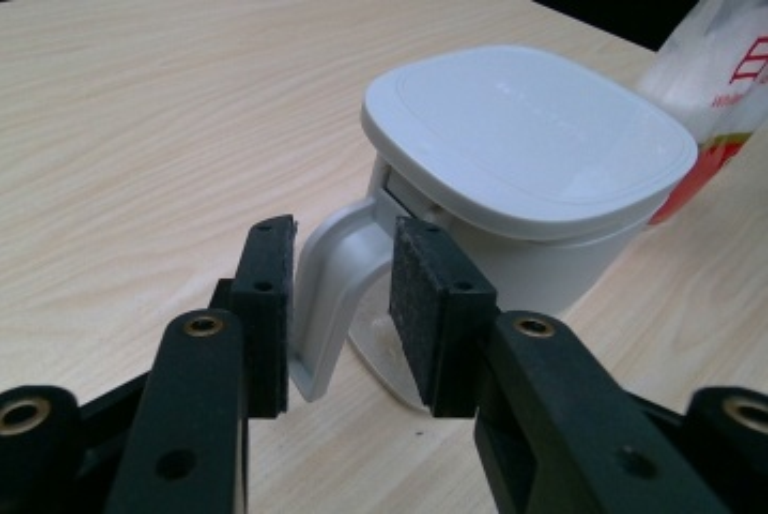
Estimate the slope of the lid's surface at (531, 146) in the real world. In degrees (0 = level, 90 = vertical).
3 degrees

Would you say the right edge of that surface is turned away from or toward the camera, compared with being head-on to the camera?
away

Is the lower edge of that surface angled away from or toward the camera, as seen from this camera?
toward

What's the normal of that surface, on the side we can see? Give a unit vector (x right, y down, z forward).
(0.17, -0.62, -0.76)

